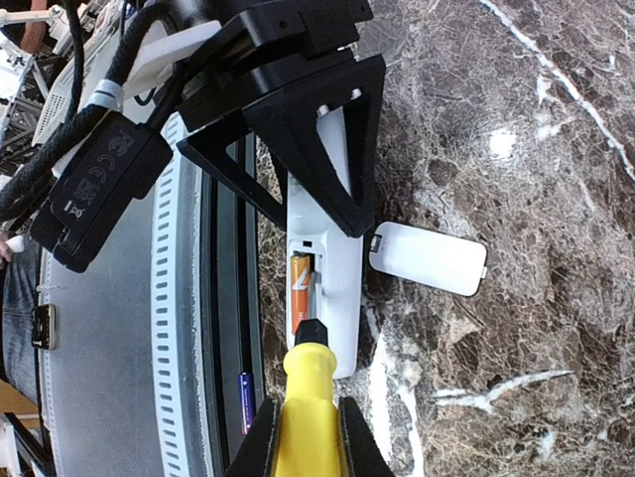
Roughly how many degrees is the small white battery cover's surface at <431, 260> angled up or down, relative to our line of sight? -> 7° up
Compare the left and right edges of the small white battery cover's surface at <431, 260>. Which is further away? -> left
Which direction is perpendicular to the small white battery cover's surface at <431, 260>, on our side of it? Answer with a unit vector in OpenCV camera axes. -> (-0.49, -0.17, -0.86)
